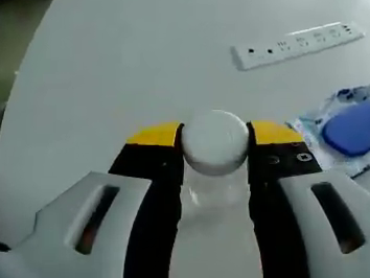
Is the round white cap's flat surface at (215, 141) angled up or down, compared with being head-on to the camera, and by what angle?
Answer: 4 deg up
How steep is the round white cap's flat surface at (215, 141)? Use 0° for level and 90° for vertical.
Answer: 16 deg
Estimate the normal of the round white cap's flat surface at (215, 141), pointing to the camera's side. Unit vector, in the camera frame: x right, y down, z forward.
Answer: (-0.10, -0.09, -0.99)
